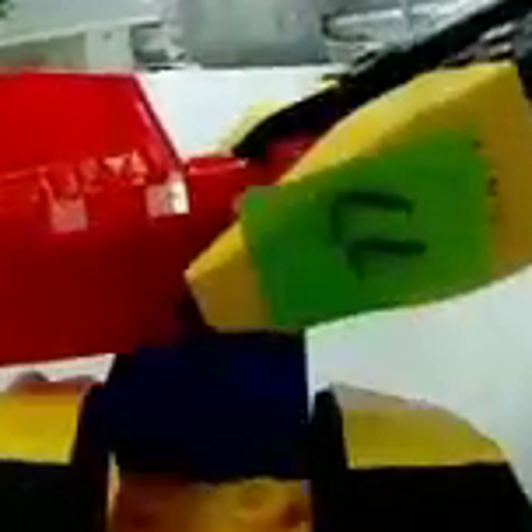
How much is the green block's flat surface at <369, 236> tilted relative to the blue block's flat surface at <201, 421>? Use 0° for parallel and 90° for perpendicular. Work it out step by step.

Normal (right, down, forward): x=-0.07, y=0.30, z=-0.95
Other normal: x=0.02, y=-0.04, z=-1.00
Result: 21 degrees

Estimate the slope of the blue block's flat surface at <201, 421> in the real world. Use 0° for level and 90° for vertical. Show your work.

Normal (right, down, forward): x=0.02, y=-0.04, z=-1.00
Up: x=-0.08, y=-0.93, z=-0.36
Result: 66 degrees

